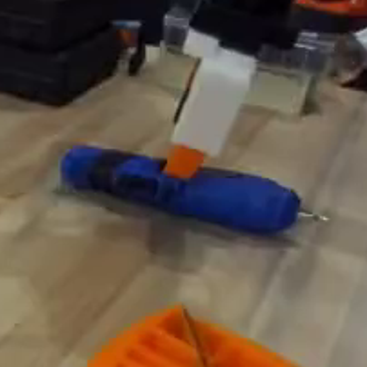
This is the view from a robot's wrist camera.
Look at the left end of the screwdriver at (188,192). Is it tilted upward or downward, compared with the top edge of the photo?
up
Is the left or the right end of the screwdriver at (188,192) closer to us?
right
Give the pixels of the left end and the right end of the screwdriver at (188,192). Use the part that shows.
(61,163) and (324,223)
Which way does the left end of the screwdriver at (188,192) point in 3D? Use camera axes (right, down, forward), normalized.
[-0.96, -0.24, 0.17]
